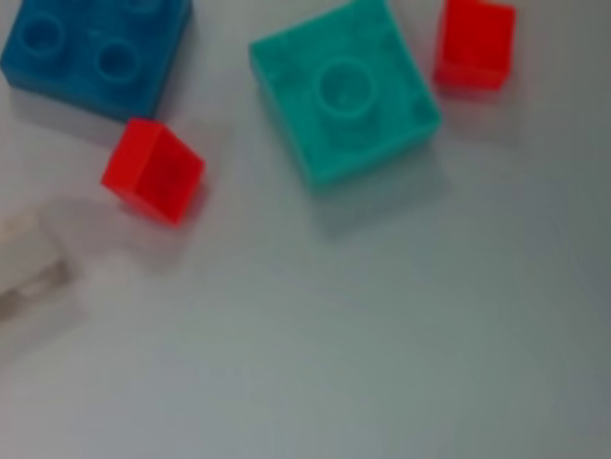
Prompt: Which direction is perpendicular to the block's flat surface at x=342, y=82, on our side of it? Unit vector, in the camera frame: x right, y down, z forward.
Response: [0.04, -0.24, -0.97]

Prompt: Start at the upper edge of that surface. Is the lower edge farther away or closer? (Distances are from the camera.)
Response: closer

